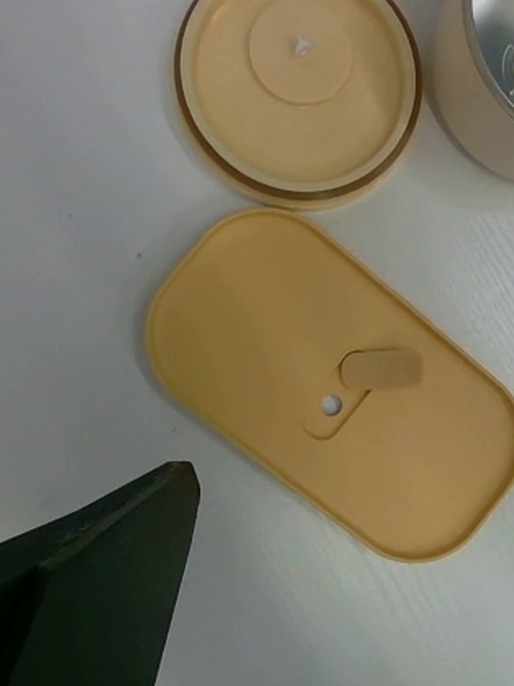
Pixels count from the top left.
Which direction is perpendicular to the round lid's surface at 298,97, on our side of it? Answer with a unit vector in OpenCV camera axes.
[-0.01, 0.00, -1.00]
